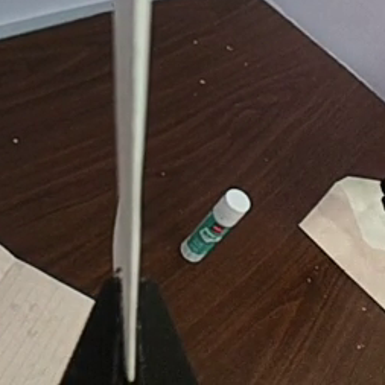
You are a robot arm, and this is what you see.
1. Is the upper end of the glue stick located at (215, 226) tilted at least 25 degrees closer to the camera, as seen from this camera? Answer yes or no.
yes
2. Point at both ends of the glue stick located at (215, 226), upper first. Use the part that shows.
(244, 192) and (185, 259)
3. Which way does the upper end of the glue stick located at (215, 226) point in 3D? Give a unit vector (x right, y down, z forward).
(0.44, -0.58, -0.69)
